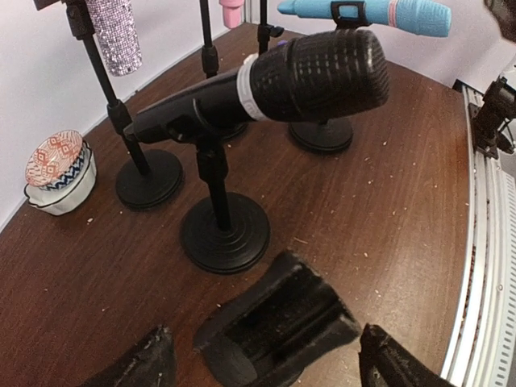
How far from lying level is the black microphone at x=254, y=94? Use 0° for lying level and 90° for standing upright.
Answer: 31 deg
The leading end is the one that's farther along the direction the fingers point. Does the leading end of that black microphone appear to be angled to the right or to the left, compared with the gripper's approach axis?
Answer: left
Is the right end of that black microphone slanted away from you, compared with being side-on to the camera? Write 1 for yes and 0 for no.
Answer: 0
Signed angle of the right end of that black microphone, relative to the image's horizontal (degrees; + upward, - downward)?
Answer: 15
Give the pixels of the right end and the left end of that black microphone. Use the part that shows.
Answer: x=387, y=67 and x=126, y=137
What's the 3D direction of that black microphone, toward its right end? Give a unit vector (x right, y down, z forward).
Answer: (0.76, 0.03, -0.65)
